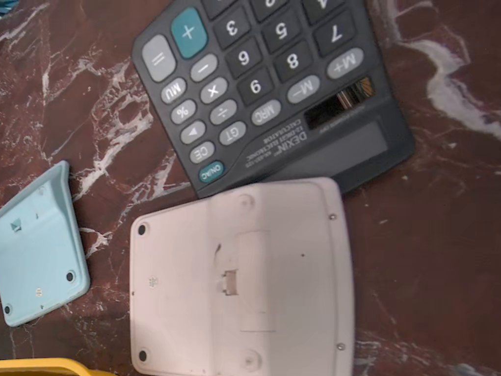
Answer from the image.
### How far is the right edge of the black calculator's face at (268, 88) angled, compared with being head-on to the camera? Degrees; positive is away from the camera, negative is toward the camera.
4

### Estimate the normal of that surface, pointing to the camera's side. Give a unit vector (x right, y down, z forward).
(0.04, 0.23, -0.97)

